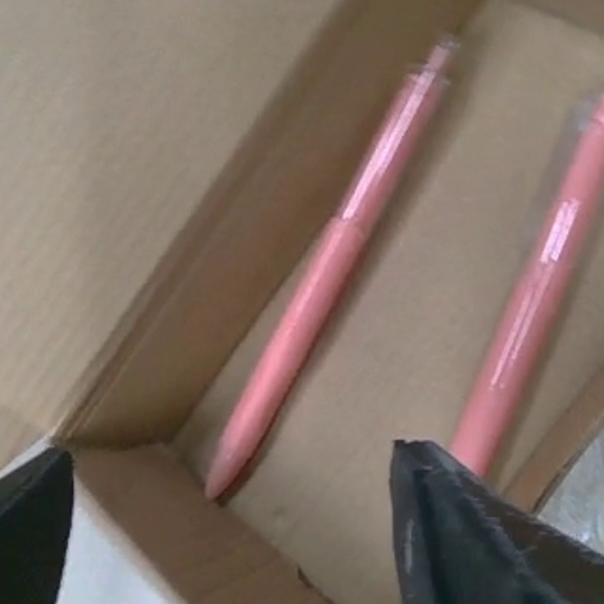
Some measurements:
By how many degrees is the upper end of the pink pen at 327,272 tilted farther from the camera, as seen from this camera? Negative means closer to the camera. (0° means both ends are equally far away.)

-4

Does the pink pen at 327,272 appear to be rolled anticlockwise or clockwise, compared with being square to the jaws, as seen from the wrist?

clockwise

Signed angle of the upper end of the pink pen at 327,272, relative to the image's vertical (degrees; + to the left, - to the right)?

-28

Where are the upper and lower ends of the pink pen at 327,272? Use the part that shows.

451,38 and 208,497

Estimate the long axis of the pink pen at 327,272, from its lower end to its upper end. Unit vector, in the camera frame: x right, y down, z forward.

[0.46, -0.88, -0.10]

